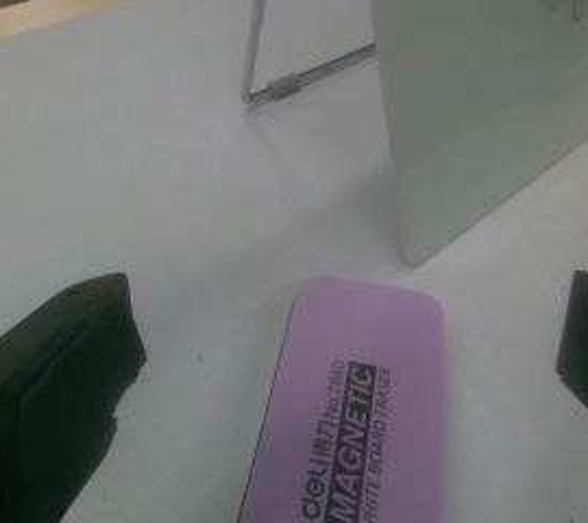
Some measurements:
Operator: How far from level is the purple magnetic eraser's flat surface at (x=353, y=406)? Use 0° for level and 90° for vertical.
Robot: 1°.
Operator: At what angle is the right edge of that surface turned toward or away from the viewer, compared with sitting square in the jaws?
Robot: Away from the viewer by 2°.
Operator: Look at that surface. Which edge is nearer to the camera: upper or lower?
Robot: The lower edge.
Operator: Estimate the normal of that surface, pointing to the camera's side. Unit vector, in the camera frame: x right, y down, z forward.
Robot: (0.02, -0.62, -0.78)
